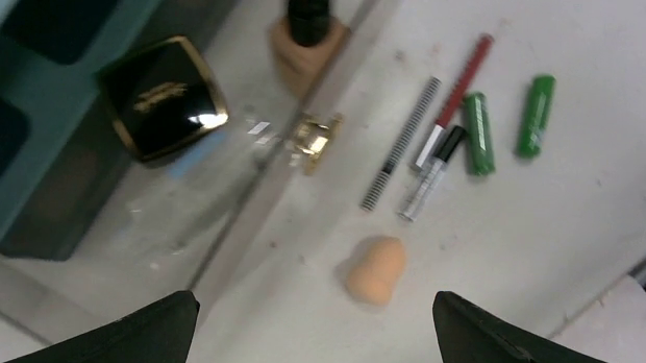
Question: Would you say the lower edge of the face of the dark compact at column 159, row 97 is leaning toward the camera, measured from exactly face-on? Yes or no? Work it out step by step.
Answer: Normal (right, down, forward): [0.04, -0.22, -0.97]
Result: yes

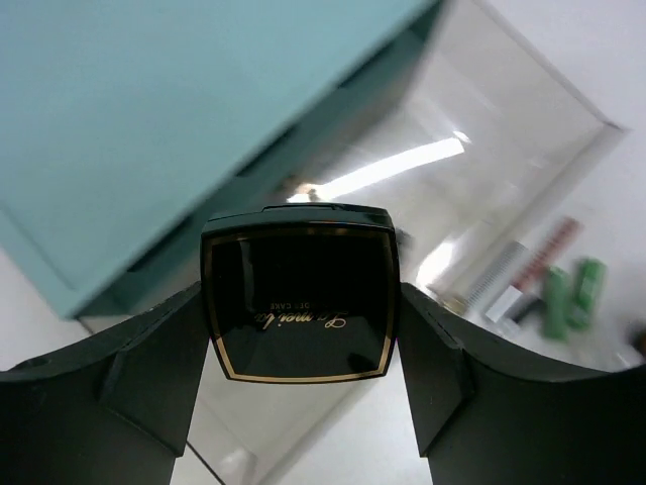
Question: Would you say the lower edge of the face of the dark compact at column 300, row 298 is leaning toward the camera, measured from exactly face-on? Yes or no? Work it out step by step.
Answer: Normal (right, down, forward): [0.01, 0.32, -0.95]
Result: no

